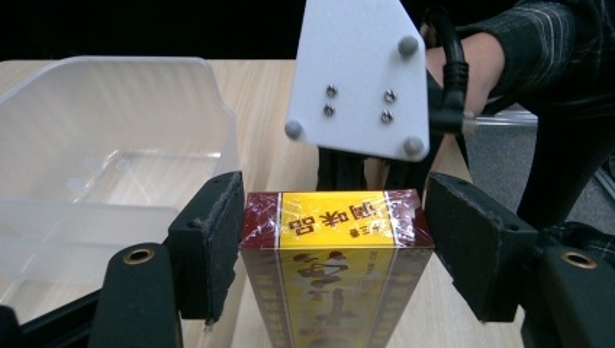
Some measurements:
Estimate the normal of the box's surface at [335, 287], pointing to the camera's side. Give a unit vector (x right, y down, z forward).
x=-0.01, y=0.69, z=-0.72
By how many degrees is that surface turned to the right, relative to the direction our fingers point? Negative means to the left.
0
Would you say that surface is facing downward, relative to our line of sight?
Yes
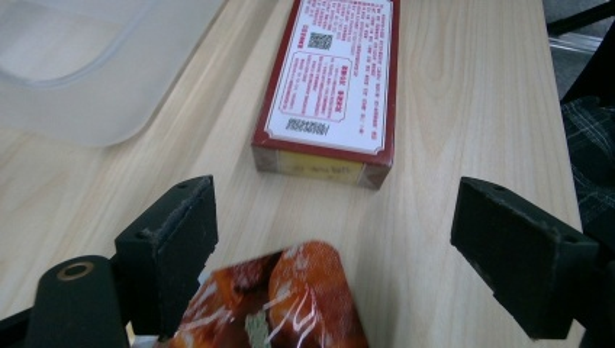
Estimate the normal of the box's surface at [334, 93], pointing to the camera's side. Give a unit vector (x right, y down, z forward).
x=0.04, y=-0.46, z=-0.89
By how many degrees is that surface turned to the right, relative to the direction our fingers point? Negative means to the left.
3
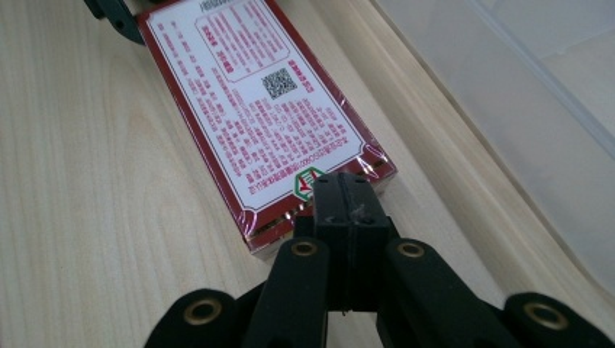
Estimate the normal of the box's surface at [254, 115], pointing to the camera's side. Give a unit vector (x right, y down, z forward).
x=-0.05, y=-0.38, z=-0.92
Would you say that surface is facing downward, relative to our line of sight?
No
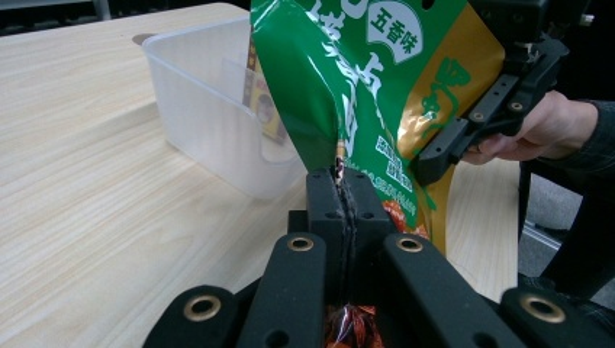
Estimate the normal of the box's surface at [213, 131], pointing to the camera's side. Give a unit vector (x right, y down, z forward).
x=-0.54, y=0.58, z=-0.61
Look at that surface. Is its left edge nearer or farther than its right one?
Farther
